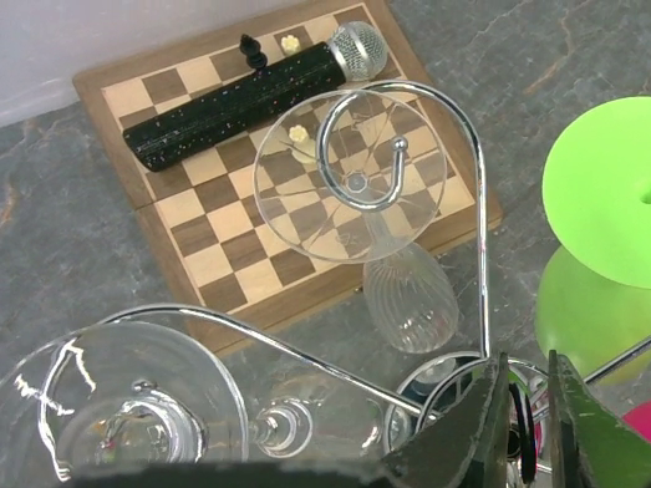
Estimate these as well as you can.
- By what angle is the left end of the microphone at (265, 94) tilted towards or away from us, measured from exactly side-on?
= away from us by 4 degrees
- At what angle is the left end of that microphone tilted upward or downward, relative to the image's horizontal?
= downward by 26 degrees
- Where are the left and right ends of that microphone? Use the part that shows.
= (136, 157) and (382, 37)
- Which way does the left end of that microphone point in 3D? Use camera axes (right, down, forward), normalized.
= (-0.86, 0.50, 0.11)
